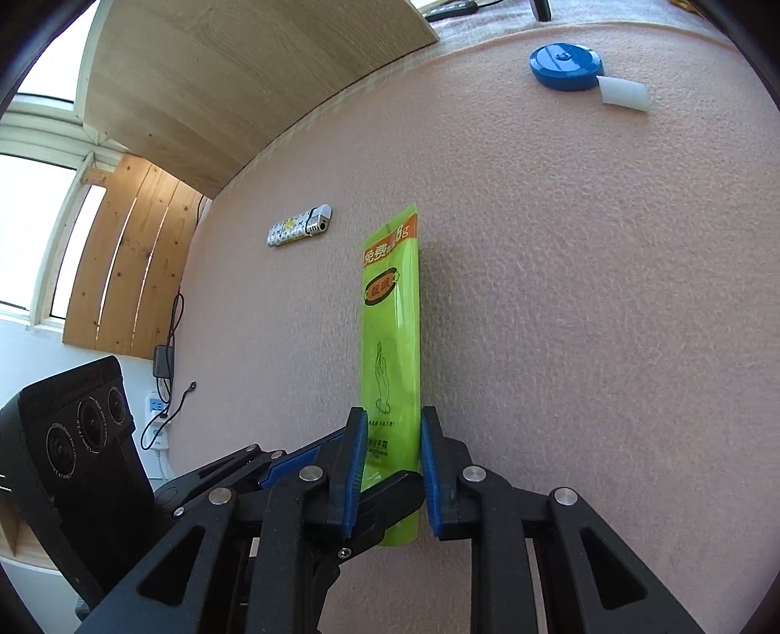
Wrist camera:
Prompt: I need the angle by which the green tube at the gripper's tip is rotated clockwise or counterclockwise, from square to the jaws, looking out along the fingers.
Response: 2° counterclockwise

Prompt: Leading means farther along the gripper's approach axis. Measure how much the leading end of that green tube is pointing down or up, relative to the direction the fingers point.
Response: 59° up

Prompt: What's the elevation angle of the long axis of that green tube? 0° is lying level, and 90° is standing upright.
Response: 3°

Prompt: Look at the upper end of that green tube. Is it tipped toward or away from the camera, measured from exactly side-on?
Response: away from the camera

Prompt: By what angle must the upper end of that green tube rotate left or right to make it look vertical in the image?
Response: turn it 1° right

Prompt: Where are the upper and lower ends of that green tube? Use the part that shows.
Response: <387, 204> and <393, 490>

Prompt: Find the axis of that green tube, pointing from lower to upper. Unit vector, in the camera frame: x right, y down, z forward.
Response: x=-0.02, y=-0.94, z=0.34

